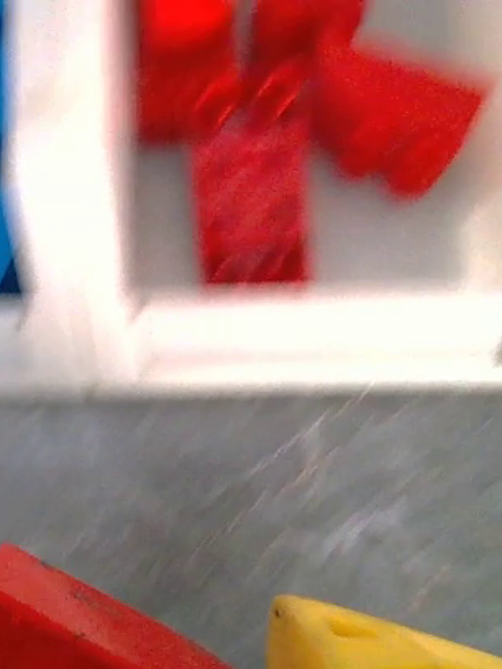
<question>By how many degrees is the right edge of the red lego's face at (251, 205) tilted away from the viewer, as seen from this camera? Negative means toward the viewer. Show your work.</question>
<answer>Normal (right, down, forward): (0.03, 0.12, -0.99)
Result: 1</answer>
